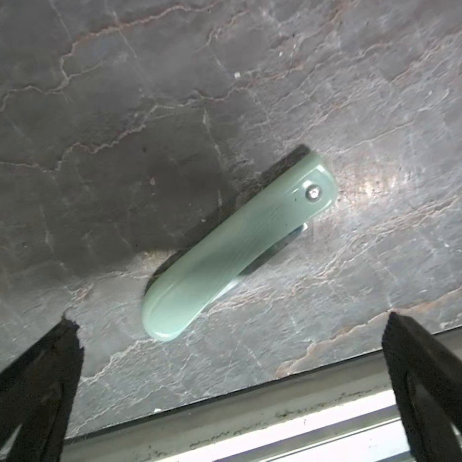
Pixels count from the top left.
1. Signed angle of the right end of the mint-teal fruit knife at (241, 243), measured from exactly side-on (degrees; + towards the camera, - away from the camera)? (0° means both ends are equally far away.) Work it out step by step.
Ends: right (328, 167); left (144, 328)
Axis, left to right (right, down, forward): (0.77, -0.62, -0.16)
Result: 10
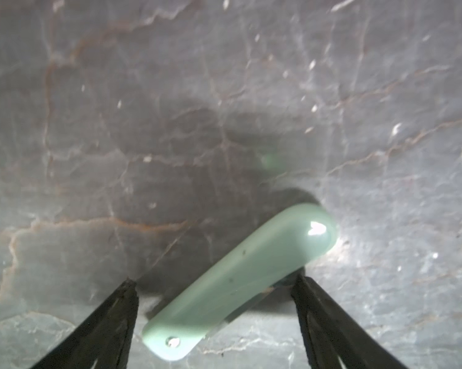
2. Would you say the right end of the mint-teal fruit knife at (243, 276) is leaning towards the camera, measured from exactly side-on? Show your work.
Ends: right (326, 211); left (146, 351)
Axis, left to right (right, down, forward): (0.76, -0.64, -0.15)
Result: yes
